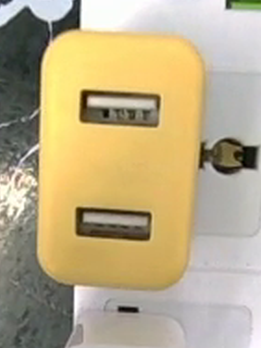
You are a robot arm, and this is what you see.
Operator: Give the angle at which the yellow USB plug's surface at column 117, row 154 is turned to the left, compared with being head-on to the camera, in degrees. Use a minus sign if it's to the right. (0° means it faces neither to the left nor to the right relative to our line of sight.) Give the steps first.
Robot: Normal (right, down, forward): (-0.05, 0.06, -1.00)
Result: 4
